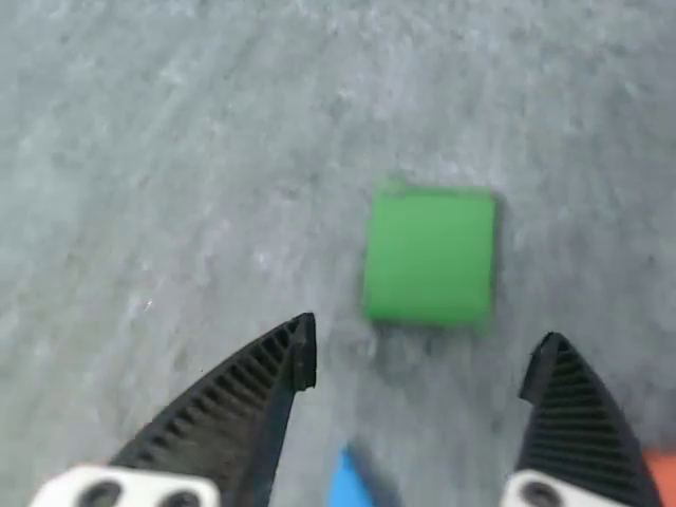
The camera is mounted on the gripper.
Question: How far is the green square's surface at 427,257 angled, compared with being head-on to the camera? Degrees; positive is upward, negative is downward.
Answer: 8

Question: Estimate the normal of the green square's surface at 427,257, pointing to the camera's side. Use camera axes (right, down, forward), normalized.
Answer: x=-0.15, y=-0.15, z=-0.98

